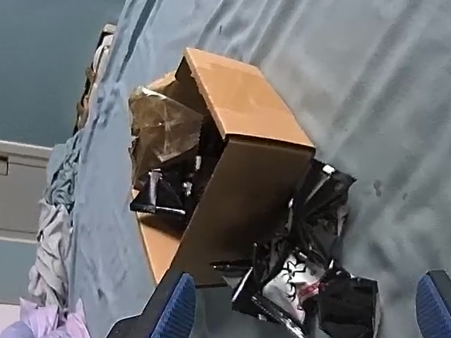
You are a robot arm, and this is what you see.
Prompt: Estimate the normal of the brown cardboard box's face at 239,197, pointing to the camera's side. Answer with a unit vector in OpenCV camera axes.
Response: (0.29, 0.65, -0.71)

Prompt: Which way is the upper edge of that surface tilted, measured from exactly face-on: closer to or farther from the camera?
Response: closer to the camera

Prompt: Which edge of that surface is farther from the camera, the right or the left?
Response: the right edge

